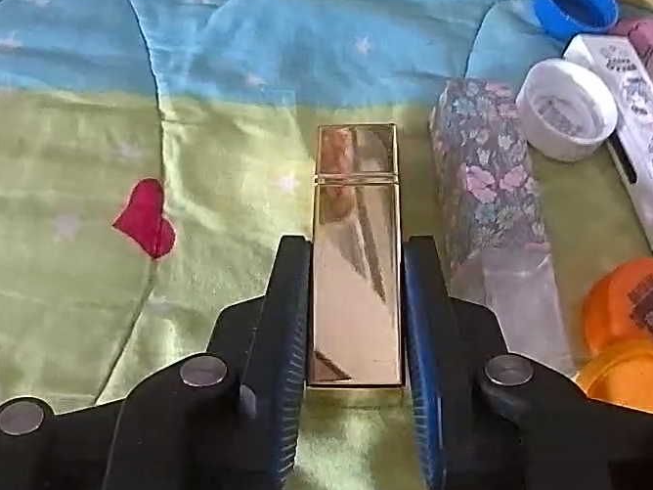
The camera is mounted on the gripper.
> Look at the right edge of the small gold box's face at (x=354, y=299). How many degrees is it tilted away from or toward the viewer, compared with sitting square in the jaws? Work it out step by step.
Normal (right, down, forward): x=-0.10, y=-0.40, z=-0.91
Line between the fingertips: x=1.00, y=0.01, z=-0.04
Result: Toward by 4 degrees.
